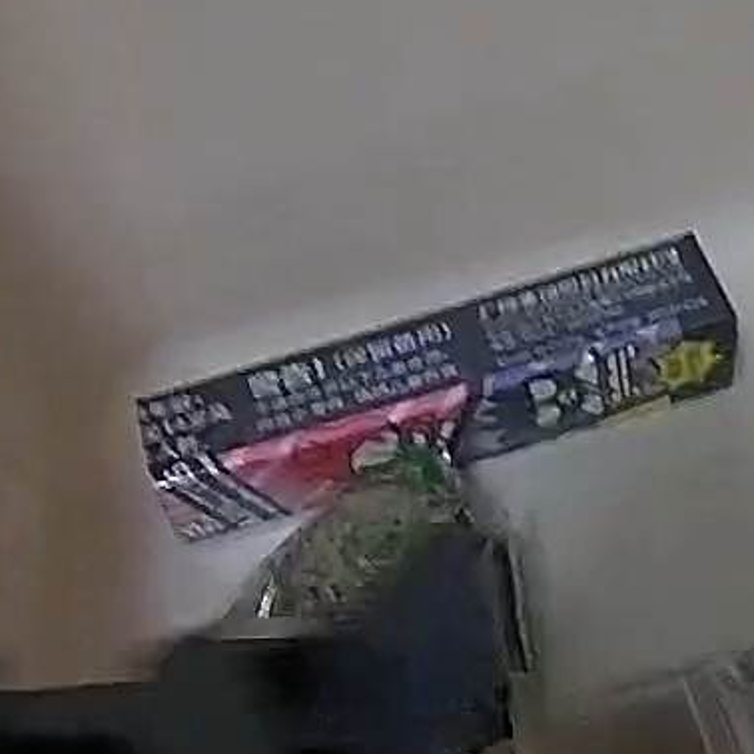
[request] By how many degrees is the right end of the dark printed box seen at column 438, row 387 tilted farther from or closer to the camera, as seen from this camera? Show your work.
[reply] Ends: right column 729, row 297; left column 149, row 474
Axis, left to right (right, down, forward): (0.96, -0.29, 0.04)
Result: 4° farther
